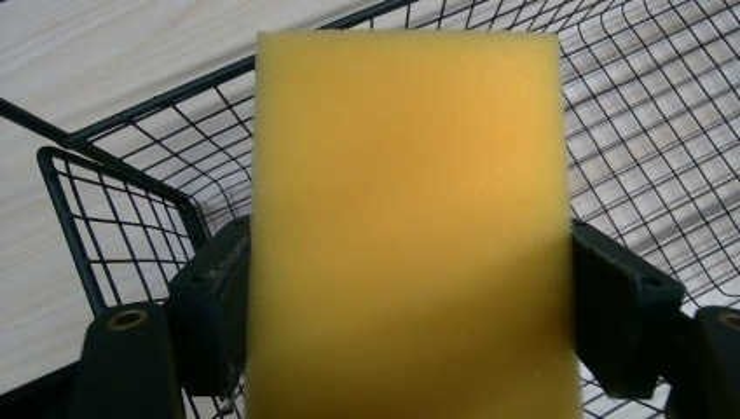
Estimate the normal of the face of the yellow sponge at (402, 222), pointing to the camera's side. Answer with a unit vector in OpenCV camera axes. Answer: (0.03, -0.06, -1.00)
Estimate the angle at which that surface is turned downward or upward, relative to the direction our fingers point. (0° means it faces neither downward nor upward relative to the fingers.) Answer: 21° up.
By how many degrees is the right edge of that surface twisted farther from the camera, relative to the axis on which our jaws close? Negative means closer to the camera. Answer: 2
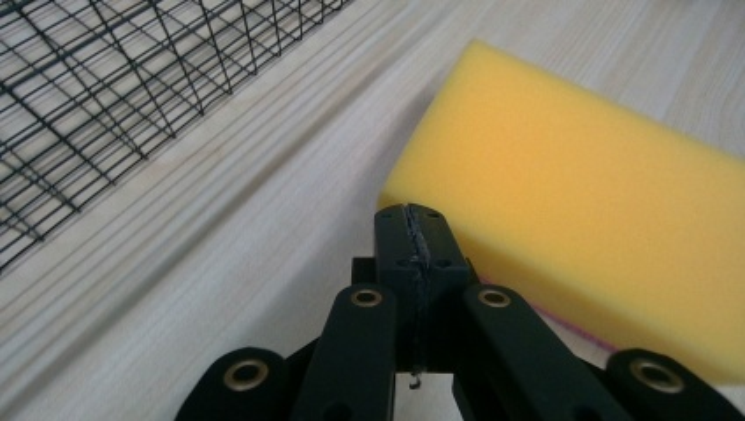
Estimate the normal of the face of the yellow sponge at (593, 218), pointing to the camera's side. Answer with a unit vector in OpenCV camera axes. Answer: (0.04, -0.39, -0.92)
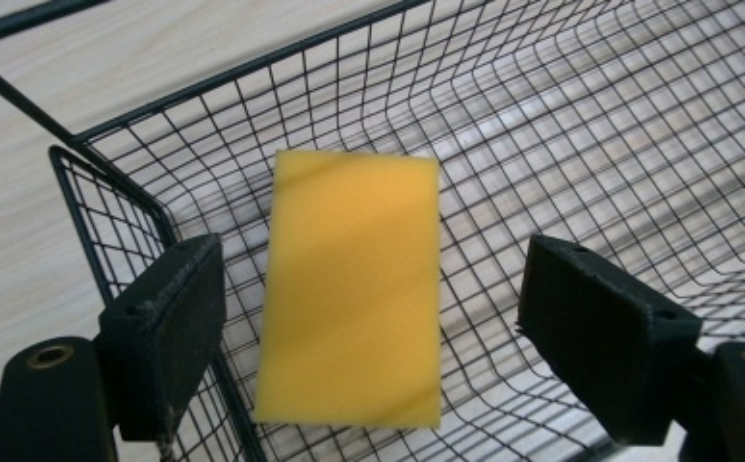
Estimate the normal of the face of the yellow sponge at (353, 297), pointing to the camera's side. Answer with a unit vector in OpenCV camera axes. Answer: (0.08, -0.24, -0.97)
